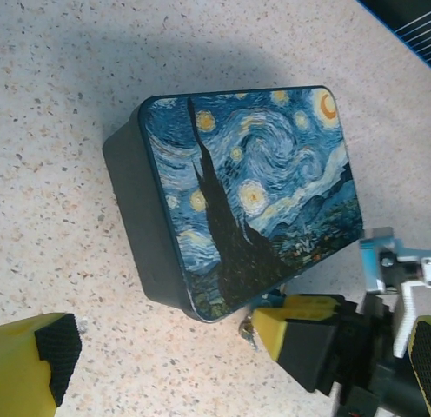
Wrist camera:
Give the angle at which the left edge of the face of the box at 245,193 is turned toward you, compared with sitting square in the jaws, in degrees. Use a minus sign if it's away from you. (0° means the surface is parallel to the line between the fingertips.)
39
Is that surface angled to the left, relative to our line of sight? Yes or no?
No
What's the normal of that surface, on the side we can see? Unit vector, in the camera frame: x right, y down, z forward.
(0.56, -0.09, -0.83)
